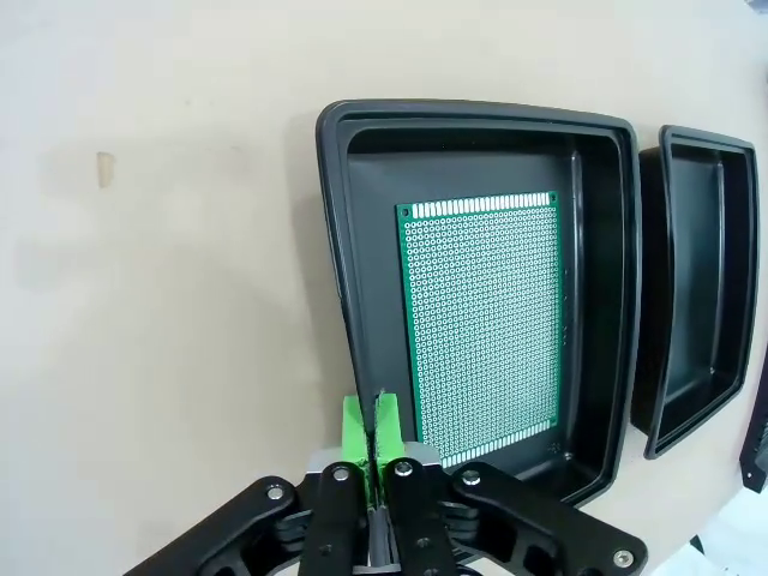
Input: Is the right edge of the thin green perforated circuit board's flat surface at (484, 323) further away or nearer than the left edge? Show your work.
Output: Normal (right, down, forward): x=0.34, y=0.15, z=-0.93
Result: further away
